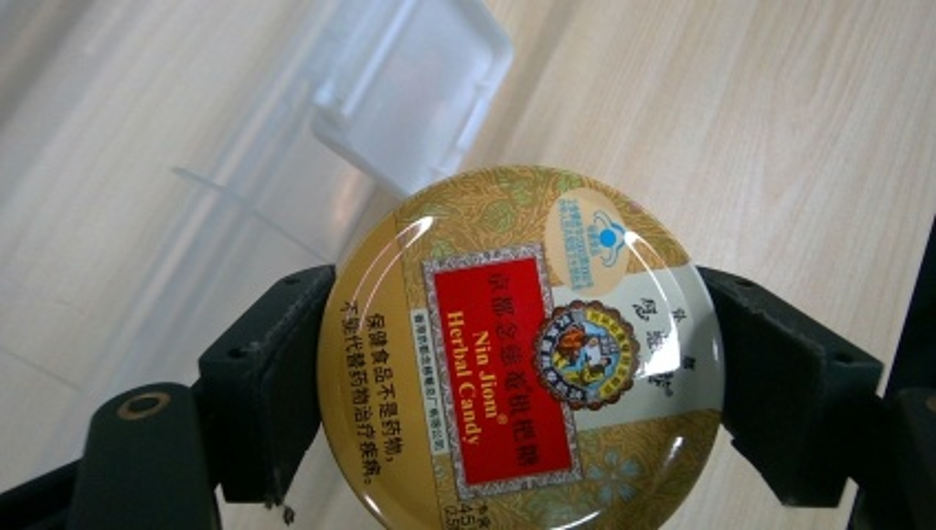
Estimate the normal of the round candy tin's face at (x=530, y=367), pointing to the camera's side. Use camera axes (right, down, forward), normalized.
[-0.01, -0.09, -1.00]
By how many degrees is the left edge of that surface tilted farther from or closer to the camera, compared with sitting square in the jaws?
1° farther
